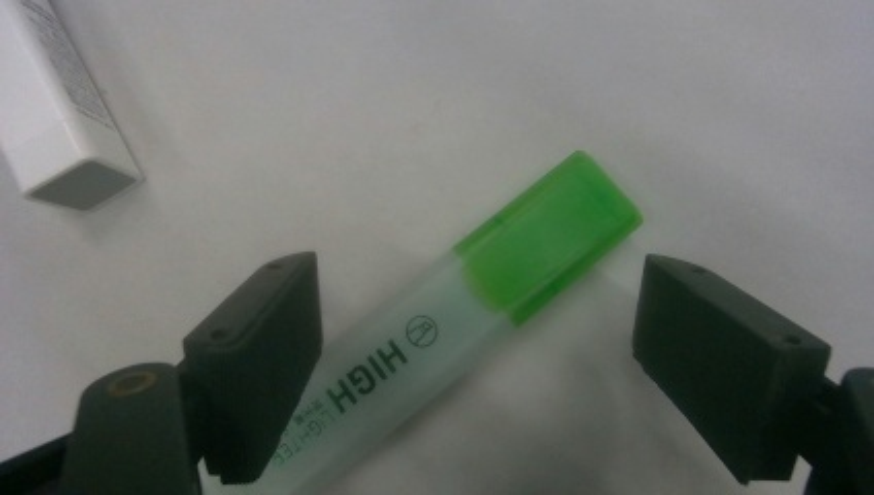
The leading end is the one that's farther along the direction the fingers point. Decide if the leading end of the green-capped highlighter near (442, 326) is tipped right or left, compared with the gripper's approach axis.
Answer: right
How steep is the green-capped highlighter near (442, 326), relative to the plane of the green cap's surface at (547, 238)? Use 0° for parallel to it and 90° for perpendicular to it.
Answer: 1 degree
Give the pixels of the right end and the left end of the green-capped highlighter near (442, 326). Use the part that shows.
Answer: (611, 181) and (255, 486)
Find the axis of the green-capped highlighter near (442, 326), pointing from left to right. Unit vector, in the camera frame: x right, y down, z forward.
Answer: [0.76, -0.64, 0.07]
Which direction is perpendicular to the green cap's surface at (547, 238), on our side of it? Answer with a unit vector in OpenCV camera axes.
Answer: [-0.03, -0.17, -0.99]
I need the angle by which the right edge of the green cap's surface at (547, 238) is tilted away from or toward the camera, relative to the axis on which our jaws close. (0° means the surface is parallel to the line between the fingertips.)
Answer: 2 degrees toward
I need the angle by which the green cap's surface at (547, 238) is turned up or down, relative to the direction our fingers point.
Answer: 27 degrees up
